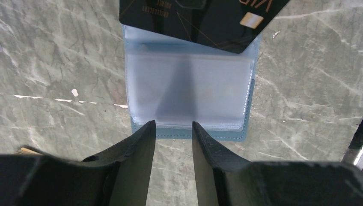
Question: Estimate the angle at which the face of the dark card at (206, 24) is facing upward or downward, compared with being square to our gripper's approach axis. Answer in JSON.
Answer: {"direction": "down", "degrees": 9}

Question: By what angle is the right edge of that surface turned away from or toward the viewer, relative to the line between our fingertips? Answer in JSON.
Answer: {"direction": "toward", "degrees": 4}

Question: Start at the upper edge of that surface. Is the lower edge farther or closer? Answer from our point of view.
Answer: Farther.

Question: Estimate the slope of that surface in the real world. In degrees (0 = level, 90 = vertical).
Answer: 38°.

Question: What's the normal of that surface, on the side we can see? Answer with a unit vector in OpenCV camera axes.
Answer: x=-0.08, y=0.86, z=-0.50

